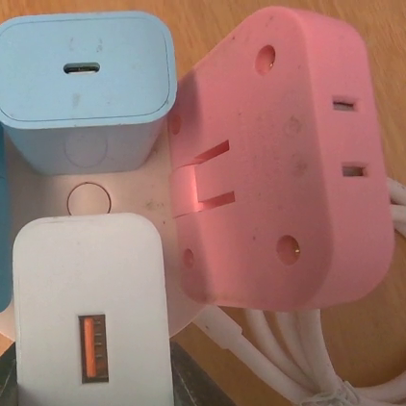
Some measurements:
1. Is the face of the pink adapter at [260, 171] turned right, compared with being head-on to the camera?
Nope
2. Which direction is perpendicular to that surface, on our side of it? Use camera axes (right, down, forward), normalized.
x=-0.83, y=0.00, z=-0.55
